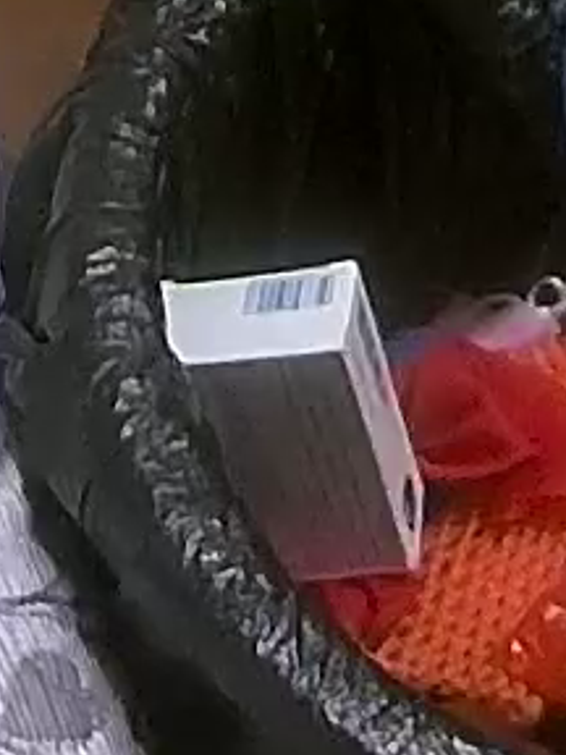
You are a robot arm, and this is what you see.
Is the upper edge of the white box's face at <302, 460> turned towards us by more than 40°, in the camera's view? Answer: yes
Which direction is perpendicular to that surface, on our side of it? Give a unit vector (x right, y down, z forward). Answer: x=0.00, y=0.73, z=-0.68
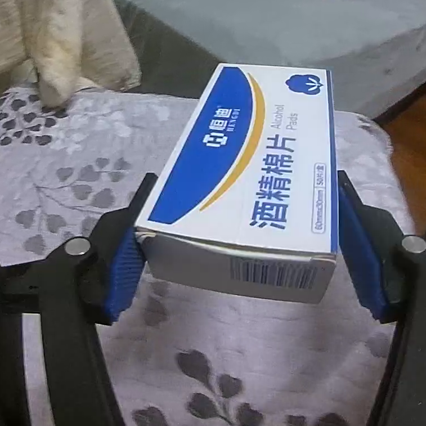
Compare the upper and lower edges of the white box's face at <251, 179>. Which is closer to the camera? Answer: lower
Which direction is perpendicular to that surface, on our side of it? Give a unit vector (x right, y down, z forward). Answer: x=-0.08, y=-0.60, z=-0.80
